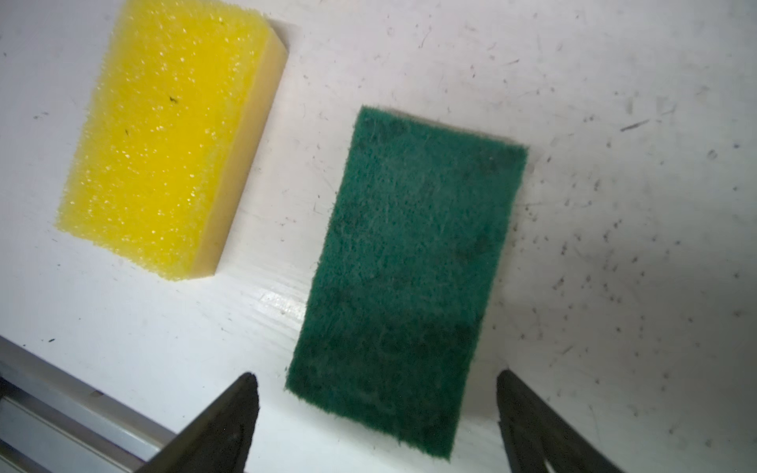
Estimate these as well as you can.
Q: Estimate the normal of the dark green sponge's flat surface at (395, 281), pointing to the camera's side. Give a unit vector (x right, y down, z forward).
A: x=-0.15, y=-0.04, z=-0.99
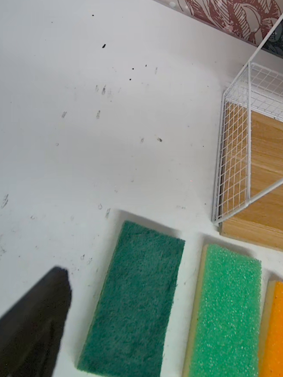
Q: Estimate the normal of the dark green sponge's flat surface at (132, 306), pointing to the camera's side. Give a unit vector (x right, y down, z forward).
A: x=0.25, y=-0.32, z=-0.91
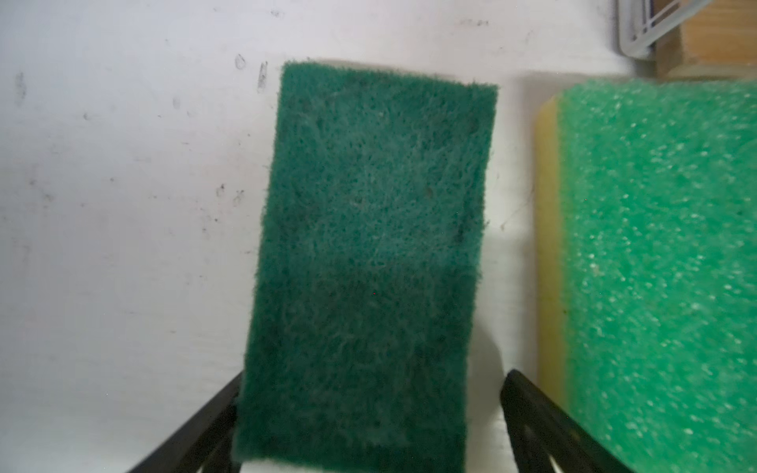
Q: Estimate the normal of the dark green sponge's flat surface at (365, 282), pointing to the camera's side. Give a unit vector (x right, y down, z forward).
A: x=0.02, y=-0.03, z=-1.00
